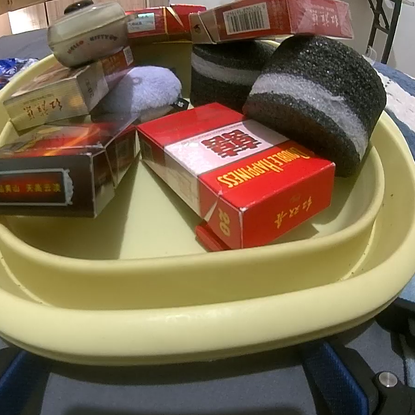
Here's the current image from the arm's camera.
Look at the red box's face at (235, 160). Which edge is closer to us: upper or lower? lower
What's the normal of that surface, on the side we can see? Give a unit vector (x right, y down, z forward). x=-0.02, y=-0.73, z=-0.68
